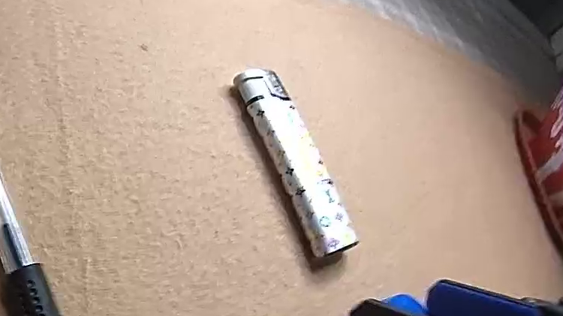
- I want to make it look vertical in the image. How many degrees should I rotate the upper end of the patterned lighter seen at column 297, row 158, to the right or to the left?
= Turn it 26° right.
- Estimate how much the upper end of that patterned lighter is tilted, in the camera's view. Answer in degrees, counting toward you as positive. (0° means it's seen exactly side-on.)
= -14
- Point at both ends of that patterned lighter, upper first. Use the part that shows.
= column 249, row 68 and column 339, row 252
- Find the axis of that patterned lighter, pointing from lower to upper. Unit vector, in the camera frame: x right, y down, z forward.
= x=-0.43, y=-0.87, z=0.25
